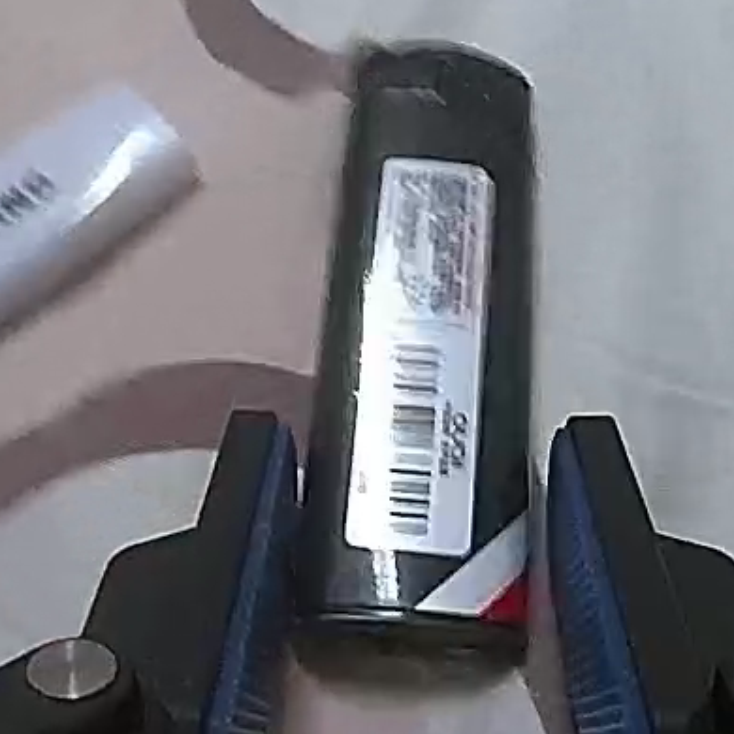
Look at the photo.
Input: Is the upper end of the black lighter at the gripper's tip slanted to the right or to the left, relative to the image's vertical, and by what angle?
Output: Right by 4°
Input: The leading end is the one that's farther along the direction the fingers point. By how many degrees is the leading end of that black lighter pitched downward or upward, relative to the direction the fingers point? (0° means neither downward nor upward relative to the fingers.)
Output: Up by 35°
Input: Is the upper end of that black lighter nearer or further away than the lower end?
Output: Further away
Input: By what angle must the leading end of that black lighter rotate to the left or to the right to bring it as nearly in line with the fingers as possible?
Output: Turn it left by 4°
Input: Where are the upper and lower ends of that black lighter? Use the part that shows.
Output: (x=449, y=45) and (x=406, y=647)
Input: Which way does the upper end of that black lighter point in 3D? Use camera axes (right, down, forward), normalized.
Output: [0.09, -0.87, 0.49]
